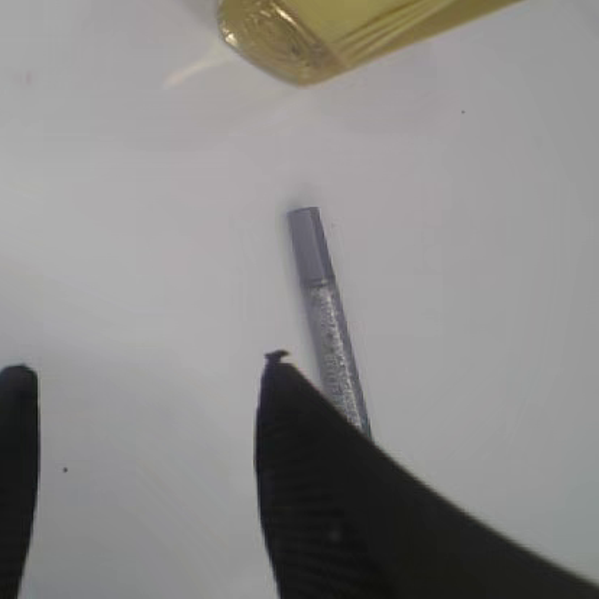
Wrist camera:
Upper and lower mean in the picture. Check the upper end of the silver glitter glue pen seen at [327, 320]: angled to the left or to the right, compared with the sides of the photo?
left
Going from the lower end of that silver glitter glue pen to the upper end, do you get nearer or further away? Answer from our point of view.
nearer
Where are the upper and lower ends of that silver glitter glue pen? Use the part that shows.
[301, 209] and [355, 439]
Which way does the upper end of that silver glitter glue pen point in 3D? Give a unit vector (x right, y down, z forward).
x=-0.21, y=-0.97, z=-0.16
